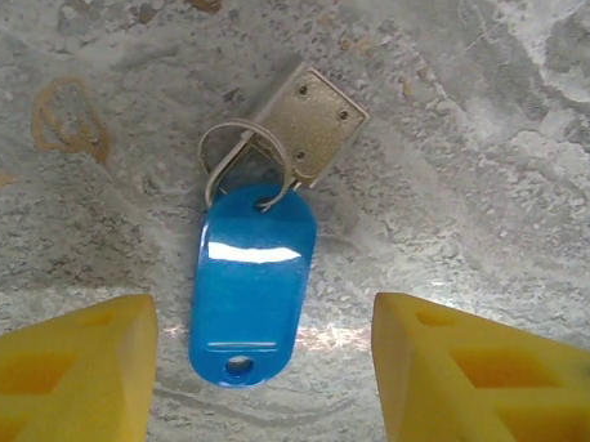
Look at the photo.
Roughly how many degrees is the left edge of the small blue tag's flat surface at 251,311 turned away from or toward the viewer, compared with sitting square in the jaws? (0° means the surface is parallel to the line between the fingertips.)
7 degrees toward

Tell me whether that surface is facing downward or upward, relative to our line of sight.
Down

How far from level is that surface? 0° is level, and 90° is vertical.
3 degrees

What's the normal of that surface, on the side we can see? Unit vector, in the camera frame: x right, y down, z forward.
x=0.17, y=0.49, z=-0.85

